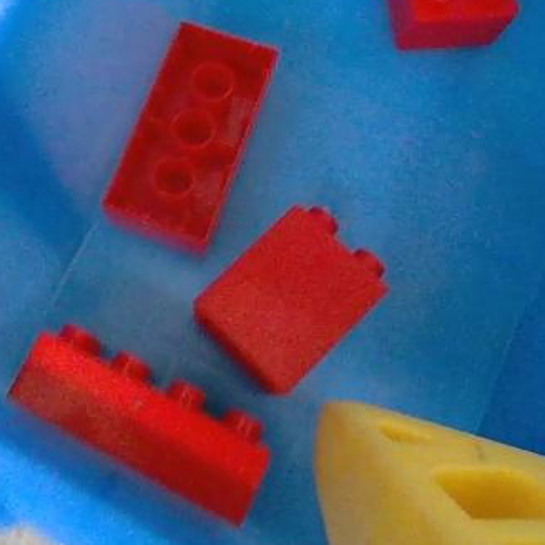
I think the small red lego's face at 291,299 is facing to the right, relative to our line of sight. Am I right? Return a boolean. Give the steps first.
Normal (right, down, forward): [0.14, -0.21, -0.97]
Result: true

